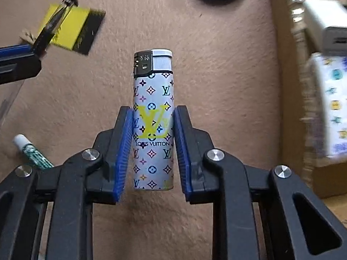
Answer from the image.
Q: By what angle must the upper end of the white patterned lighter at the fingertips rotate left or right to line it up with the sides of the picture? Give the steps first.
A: Ends: upper (x=153, y=49); lower (x=153, y=190)
Result: 0°
